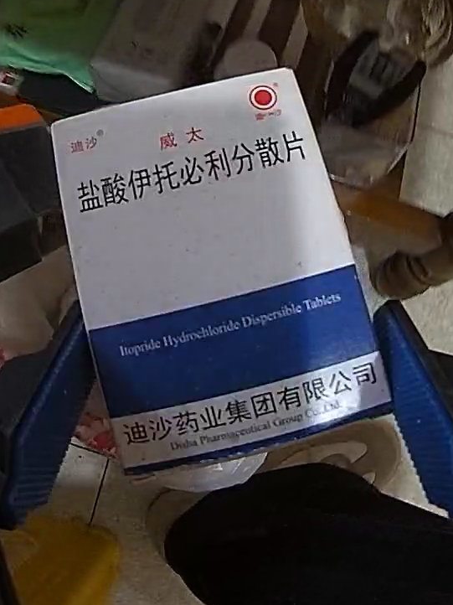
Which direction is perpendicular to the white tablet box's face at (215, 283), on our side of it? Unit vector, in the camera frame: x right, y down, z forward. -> [-0.04, -0.07, -1.00]
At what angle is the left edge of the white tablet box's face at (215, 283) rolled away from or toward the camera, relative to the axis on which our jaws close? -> Away by 1 degree.
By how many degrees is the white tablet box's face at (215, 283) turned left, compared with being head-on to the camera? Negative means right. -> 4
